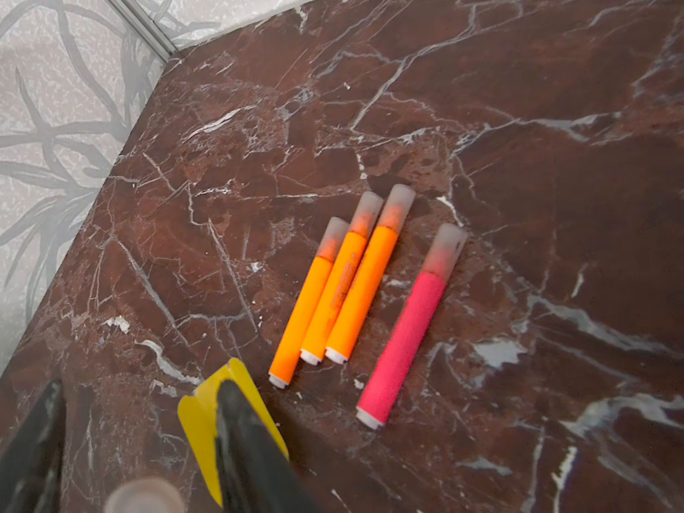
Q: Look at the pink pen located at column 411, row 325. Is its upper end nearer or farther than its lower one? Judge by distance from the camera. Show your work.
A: Ends: upper column 457, row 226; lower column 366, row 425
Axis, lower to upper (right, down, forward): x=0.44, y=-0.87, z=0.24
Result: farther
